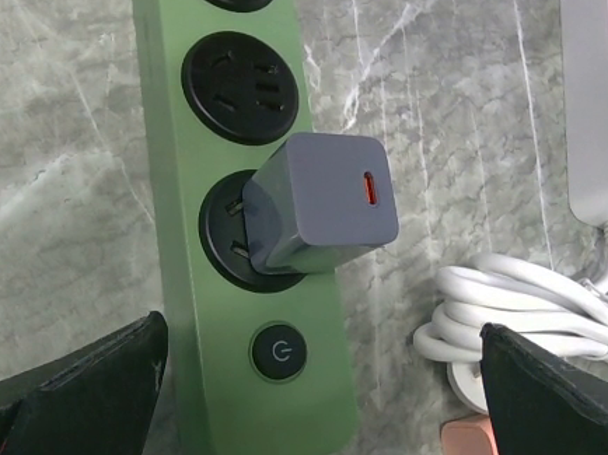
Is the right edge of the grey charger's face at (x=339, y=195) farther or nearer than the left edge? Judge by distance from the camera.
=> Farther.
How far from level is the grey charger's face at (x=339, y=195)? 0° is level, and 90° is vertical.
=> 4 deg.
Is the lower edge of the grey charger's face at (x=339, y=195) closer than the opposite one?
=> Yes.
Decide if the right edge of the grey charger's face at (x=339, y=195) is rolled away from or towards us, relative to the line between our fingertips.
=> Away.
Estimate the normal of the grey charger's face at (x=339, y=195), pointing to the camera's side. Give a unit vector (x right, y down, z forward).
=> (0.38, -0.27, -0.88)
